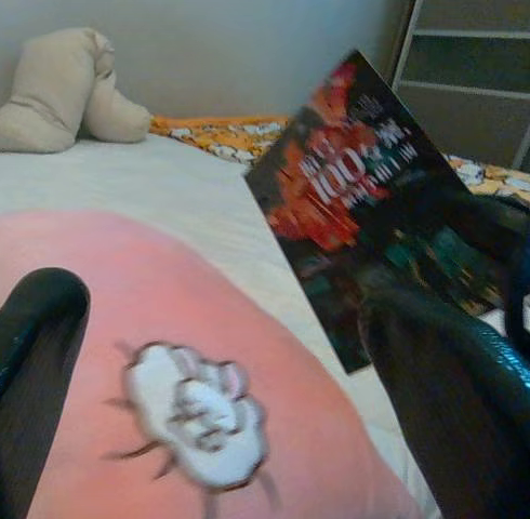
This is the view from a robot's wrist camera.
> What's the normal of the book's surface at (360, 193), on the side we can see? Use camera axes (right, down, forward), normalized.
[-0.67, 0.08, -0.74]
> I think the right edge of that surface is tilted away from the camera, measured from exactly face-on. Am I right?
no
